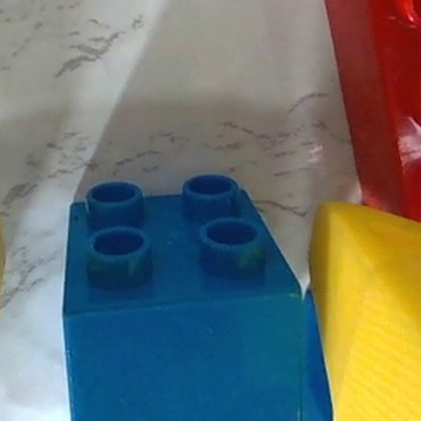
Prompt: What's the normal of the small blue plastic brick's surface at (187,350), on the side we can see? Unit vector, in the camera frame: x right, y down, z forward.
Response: (0.16, 0.44, -0.89)

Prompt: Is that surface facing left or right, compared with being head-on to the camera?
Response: right

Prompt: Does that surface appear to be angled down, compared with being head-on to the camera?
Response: yes

